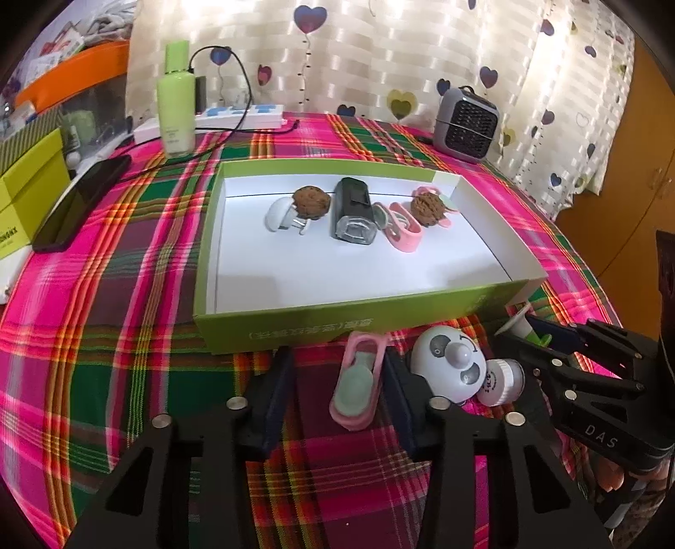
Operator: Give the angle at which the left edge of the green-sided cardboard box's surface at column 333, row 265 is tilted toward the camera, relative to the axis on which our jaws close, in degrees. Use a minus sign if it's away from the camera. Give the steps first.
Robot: Normal (right, down, forward): [0.17, -0.64, -0.75]
Line between the fingertips: [1.00, 0.01, 0.01]
Result: 9
